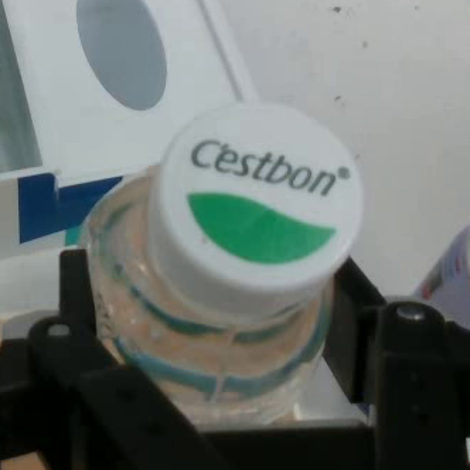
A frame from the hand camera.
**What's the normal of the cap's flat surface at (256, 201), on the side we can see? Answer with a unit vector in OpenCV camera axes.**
x=0.16, y=-0.43, z=-0.89

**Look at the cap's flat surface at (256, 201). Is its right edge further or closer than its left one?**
Further

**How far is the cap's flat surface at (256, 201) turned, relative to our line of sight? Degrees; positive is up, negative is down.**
28

